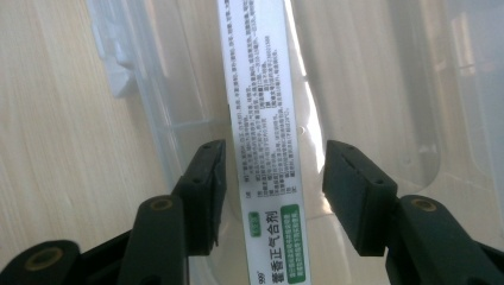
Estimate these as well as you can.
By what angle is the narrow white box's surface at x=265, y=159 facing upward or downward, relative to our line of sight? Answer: 9 degrees downward
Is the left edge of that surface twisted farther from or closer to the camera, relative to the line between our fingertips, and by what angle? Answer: 0 degrees
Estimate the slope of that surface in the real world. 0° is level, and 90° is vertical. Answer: 2 degrees
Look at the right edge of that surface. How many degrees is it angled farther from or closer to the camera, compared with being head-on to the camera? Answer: 4 degrees farther from the camera
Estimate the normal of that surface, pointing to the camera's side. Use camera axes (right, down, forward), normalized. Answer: (0.01, 0.09, -1.00)
